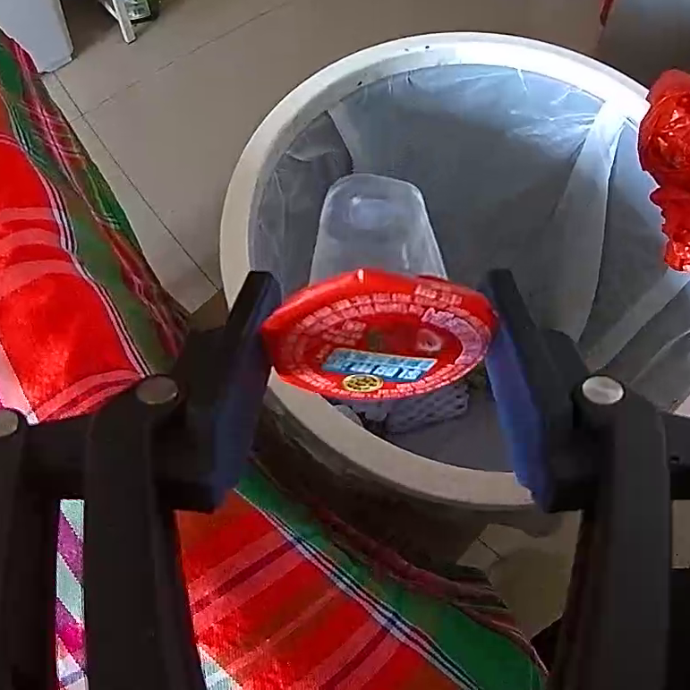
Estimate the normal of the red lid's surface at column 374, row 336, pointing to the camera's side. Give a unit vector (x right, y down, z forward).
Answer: [-0.02, 0.78, -0.63]
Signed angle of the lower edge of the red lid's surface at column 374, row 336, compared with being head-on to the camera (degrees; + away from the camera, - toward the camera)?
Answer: 50
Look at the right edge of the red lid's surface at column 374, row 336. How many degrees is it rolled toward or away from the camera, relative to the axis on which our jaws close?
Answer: 1° away from the camera.
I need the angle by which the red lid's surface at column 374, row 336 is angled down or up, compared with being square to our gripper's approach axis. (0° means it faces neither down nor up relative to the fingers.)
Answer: 15° down.
